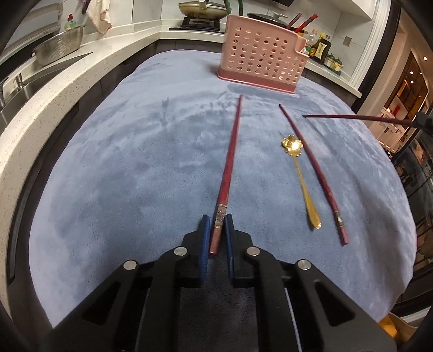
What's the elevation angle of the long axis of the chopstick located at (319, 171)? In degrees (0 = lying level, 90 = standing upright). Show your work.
Ends: lower (345, 244); upper (279, 104)
Axis, upper to lower (right, down, forward): x=0.10, y=0.82, z=-0.57
Up: x=0.16, y=-0.56, z=-0.81
Result: 1 degree
